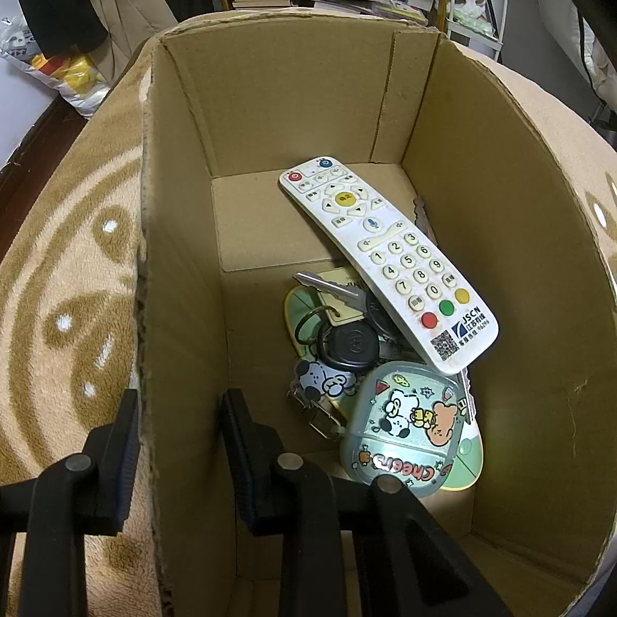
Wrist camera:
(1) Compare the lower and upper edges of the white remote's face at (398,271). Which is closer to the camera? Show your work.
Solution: Normal (right, down, forward): x=-0.10, y=-0.45, z=-0.89
Result: The lower edge
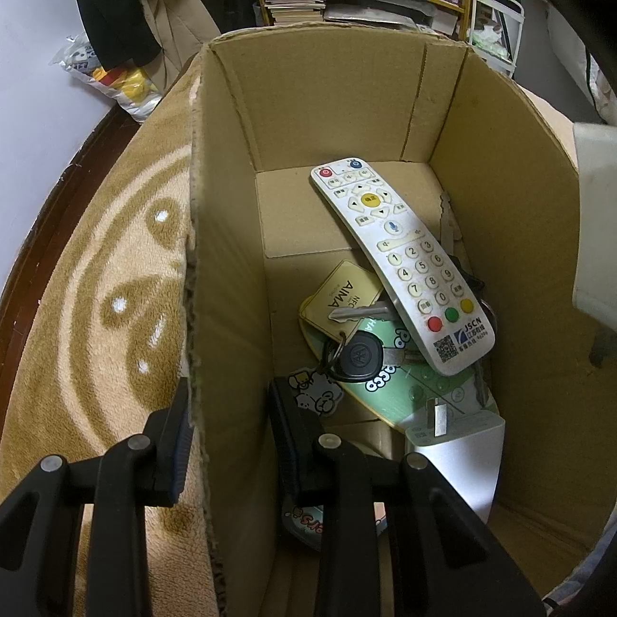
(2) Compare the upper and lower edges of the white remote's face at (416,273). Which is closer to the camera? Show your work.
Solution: Normal (right, down, forward): x=-0.08, y=-0.40, z=-0.91
Result: The lower edge
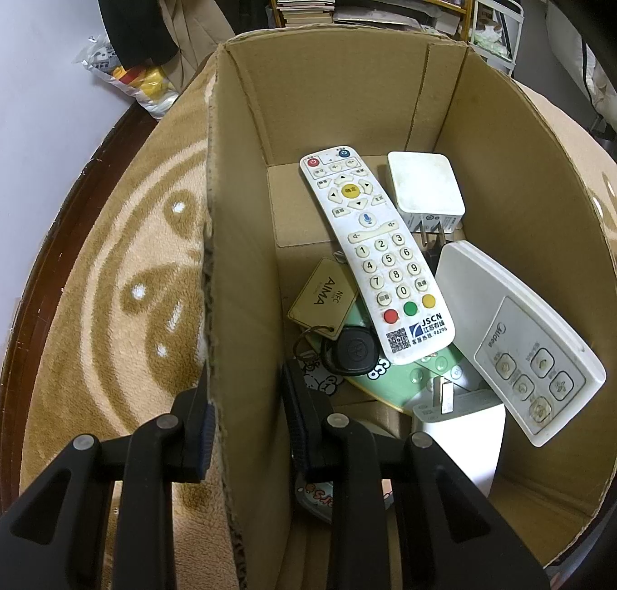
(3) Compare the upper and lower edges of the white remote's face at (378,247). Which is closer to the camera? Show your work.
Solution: Normal (right, down, forward): x=-0.10, y=-0.33, z=-0.94
Result: The lower edge
